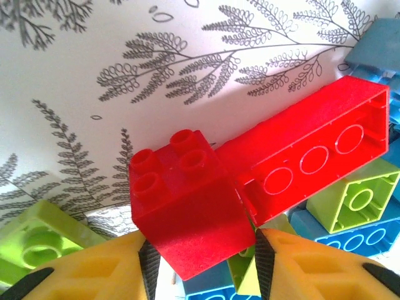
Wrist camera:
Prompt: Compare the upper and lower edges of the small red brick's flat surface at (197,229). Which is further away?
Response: Lower

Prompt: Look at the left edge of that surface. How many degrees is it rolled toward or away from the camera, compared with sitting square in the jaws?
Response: 13° toward

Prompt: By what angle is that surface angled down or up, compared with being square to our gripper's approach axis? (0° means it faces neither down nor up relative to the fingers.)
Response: 3° down

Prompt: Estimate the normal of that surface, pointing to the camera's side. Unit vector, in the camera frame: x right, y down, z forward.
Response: [0.21, 0.47, -0.86]

